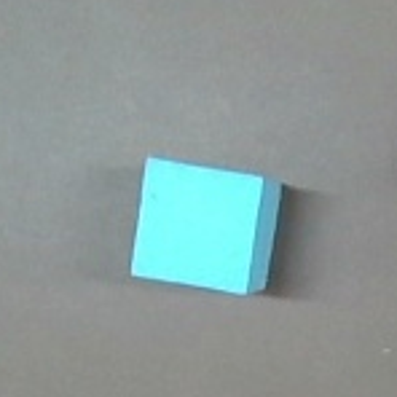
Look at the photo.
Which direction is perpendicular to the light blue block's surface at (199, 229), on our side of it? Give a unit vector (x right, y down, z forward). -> [-0.23, -0.04, -0.97]
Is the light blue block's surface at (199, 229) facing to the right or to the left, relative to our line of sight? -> left
